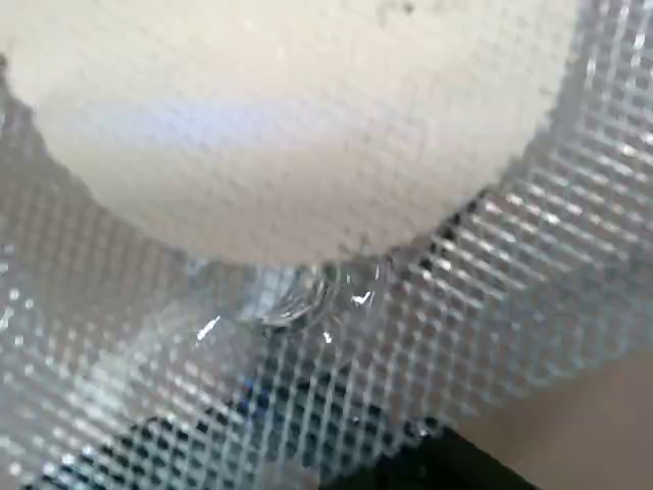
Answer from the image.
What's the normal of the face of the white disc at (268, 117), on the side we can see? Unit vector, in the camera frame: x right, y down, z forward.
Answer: (-0.07, -0.04, -1.00)
